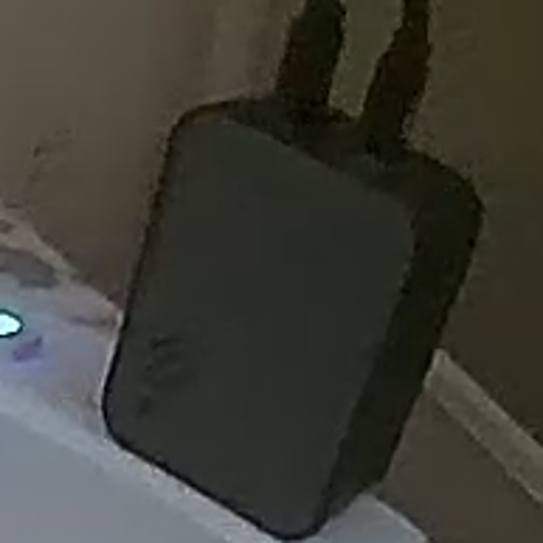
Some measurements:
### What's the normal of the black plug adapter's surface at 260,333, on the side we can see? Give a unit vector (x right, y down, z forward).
x=-0.34, y=0.23, z=-0.91

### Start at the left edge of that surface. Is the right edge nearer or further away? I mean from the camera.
Nearer

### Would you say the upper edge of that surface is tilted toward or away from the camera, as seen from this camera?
Toward the camera

